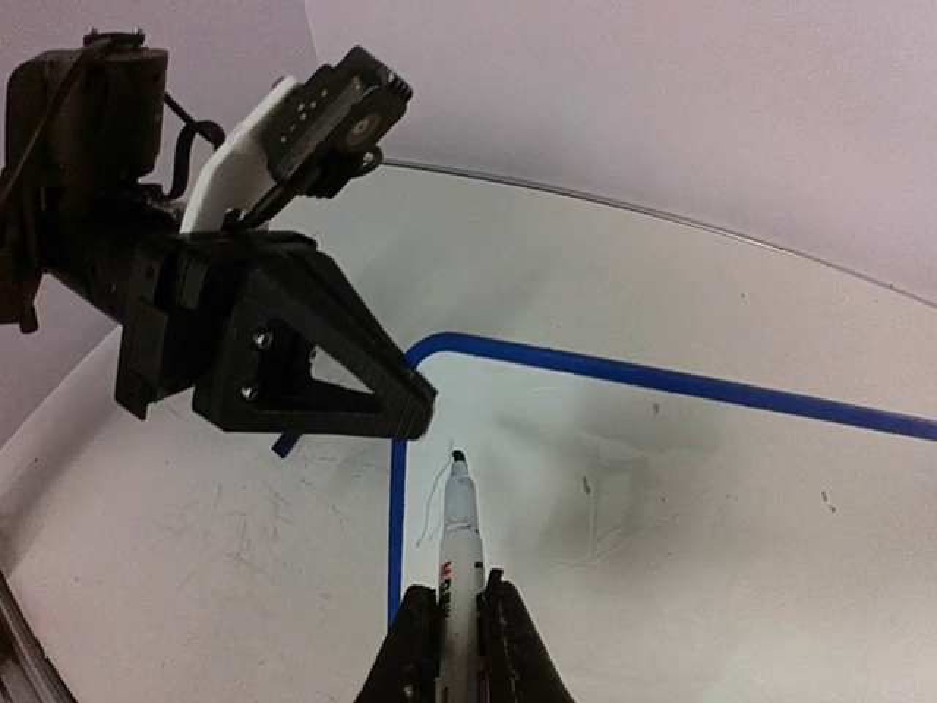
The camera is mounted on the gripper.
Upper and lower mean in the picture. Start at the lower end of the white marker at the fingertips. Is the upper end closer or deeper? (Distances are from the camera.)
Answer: deeper
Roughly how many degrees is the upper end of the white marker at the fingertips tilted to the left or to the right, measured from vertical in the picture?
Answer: 1° right
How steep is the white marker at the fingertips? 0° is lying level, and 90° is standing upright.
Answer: 26°
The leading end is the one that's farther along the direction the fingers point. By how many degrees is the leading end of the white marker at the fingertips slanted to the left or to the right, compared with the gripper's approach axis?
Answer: 1° right
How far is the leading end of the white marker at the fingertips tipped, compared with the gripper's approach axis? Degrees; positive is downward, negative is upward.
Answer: 6
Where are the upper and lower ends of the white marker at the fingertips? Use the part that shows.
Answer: 461,451 and 458,702
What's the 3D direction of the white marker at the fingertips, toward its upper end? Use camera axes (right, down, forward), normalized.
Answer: x=-0.01, y=-0.35, z=0.94
